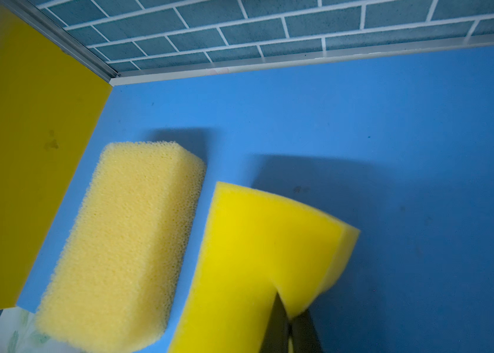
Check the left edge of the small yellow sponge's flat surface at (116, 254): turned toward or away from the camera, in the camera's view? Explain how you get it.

Normal (right, down, forward): [-0.42, -0.34, -0.84]
Result: Away

